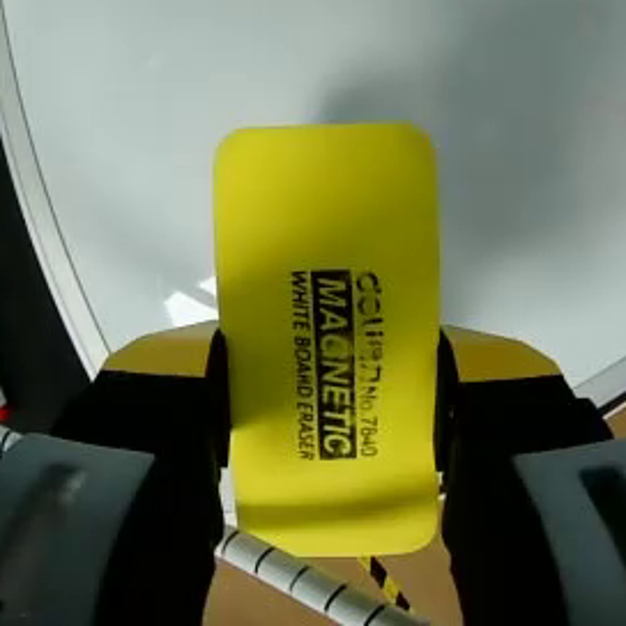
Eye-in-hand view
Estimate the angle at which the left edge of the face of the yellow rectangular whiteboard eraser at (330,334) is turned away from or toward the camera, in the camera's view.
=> Away from the camera by 1 deg
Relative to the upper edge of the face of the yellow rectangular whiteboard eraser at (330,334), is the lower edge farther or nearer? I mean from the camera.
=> Farther
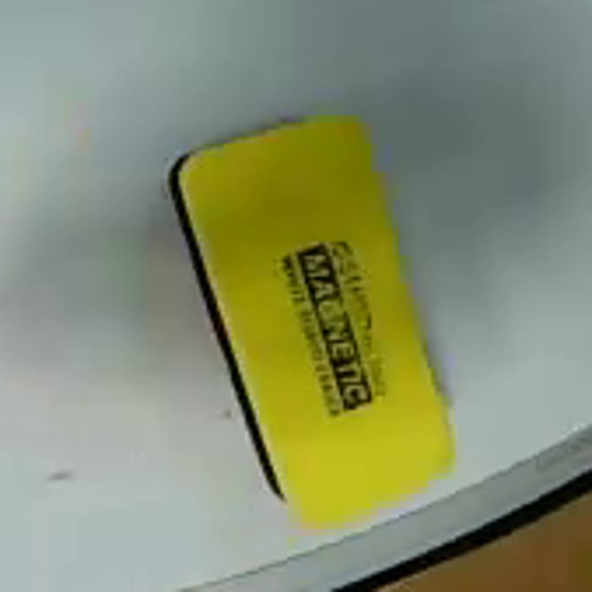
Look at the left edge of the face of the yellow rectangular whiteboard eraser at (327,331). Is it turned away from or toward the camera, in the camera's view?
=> Toward the camera
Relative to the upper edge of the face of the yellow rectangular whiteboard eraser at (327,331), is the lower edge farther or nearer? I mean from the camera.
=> Farther
